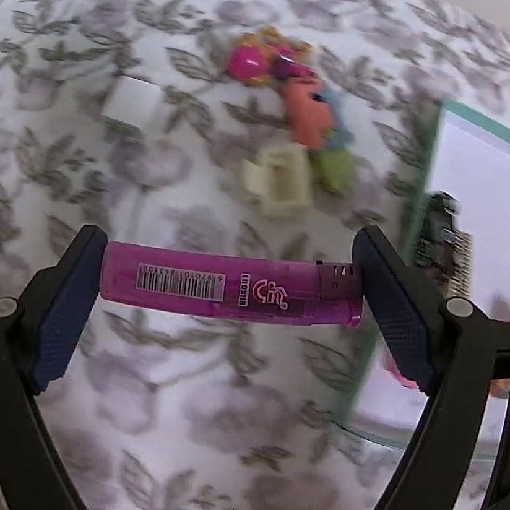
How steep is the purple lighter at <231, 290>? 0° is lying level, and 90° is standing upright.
6°.
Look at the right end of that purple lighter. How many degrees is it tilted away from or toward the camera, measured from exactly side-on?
5° toward.
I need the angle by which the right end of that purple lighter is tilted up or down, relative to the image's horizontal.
6° down.
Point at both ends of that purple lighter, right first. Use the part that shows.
<363, 298> and <101, 269>
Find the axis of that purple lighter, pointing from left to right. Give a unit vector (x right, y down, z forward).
[0.99, 0.10, -0.02]
